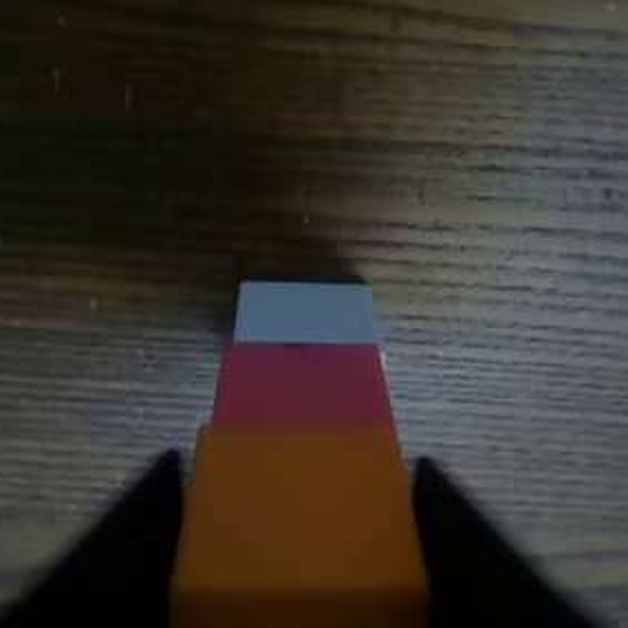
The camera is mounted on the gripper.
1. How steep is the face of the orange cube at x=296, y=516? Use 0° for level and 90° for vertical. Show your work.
Normal (right, down, forward): (0.06, -0.85, -0.52)
Up: (0.05, 0.45, -0.89)
Result: 85°
